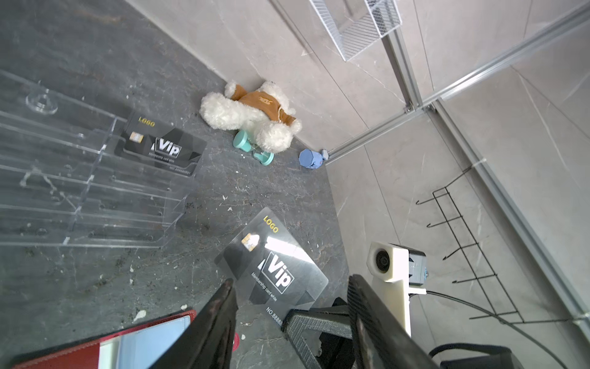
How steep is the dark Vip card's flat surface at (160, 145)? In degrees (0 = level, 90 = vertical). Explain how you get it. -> Normal (right, down, forward): (0.61, 0.48, -0.63)
Up: (0.77, -0.39, -0.50)
Result: 53 deg
